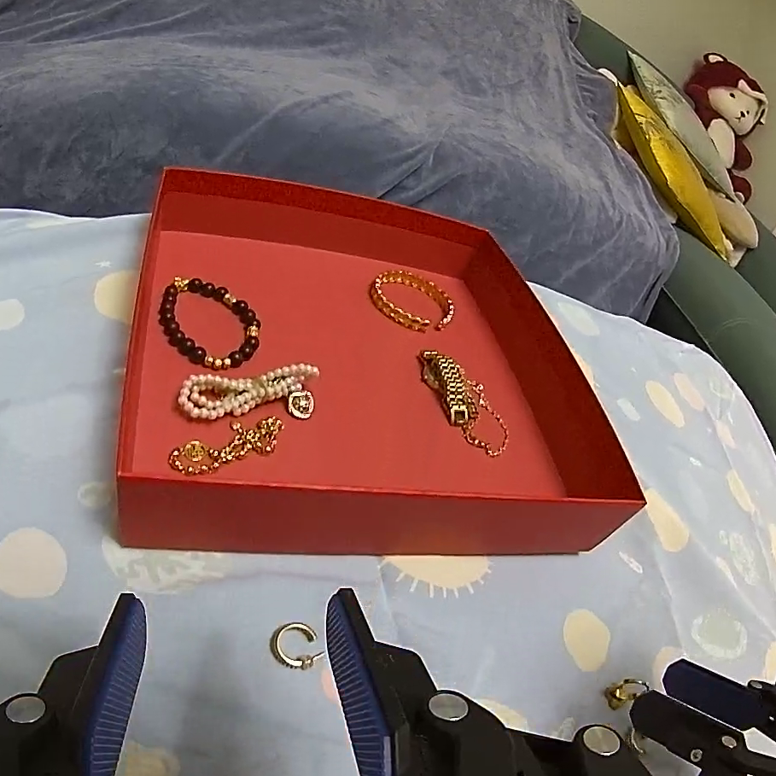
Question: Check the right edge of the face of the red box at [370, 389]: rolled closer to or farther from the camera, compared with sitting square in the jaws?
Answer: Farther.

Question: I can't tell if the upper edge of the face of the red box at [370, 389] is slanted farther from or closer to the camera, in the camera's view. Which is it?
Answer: Farther.

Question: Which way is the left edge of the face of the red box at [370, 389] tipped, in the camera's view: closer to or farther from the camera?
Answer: Closer.

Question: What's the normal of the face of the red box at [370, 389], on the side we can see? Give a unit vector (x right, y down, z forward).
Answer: x=0.38, y=-0.67, z=-0.64

